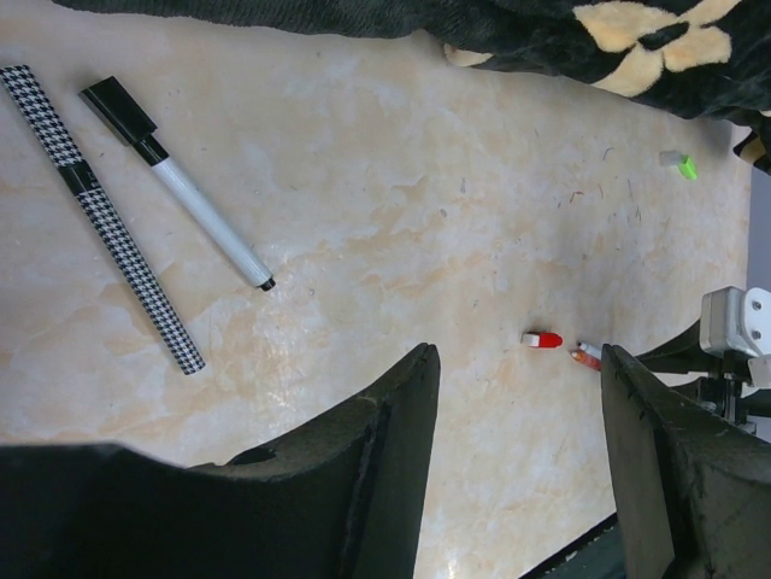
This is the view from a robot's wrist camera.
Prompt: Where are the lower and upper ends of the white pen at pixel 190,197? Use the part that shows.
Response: 269,289 and 93,84

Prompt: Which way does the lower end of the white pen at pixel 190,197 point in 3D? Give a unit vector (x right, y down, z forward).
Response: x=0.50, y=0.74, z=0.45

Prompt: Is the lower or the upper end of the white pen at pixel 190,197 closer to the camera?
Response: upper

